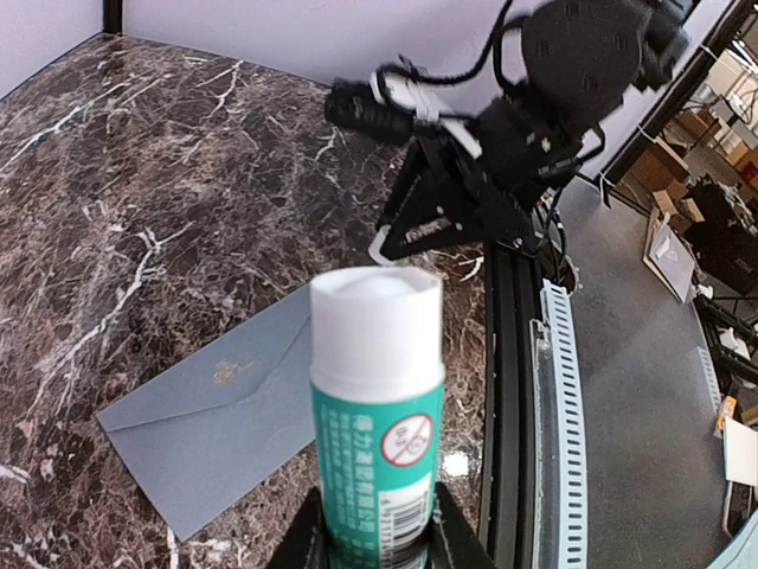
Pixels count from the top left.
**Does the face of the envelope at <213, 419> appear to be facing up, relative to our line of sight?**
yes

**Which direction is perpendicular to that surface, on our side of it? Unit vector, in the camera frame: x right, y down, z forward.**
(0.33, -0.55, -0.77)

